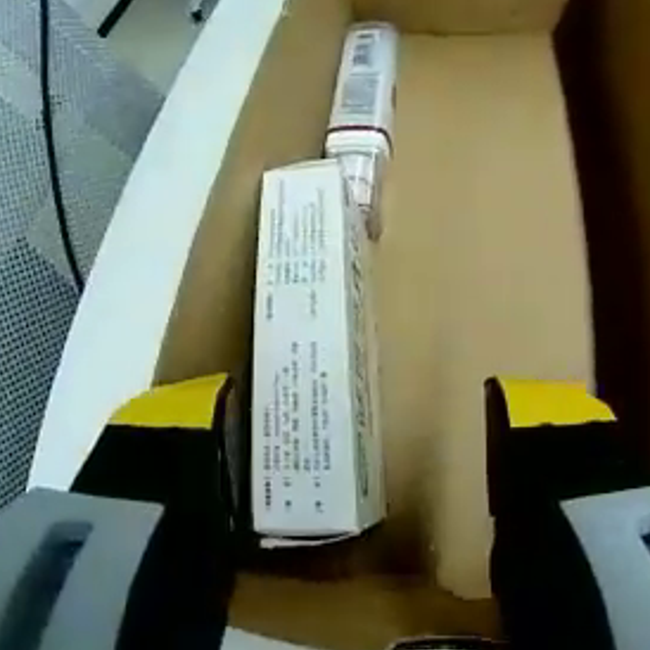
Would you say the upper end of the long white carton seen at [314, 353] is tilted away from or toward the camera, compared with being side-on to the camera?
Away

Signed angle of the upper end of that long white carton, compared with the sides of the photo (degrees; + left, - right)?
3

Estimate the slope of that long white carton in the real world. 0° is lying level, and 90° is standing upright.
3 deg

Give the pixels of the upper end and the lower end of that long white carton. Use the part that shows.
[305, 160] and [328, 544]

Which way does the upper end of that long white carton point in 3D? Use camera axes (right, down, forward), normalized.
[-0.06, -0.95, 0.29]

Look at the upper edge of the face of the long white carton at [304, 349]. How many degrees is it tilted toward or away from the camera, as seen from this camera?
Away by 16 deg

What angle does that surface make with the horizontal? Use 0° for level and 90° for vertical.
4 deg

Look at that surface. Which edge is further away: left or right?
Left

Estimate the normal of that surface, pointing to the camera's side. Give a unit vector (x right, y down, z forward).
[-0.15, -0.32, -0.93]

